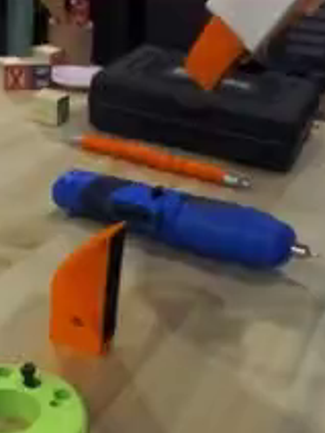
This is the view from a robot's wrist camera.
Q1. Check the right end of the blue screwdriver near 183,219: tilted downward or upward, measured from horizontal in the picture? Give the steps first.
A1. Ends: right 310,256; left 54,182
Result: Down.

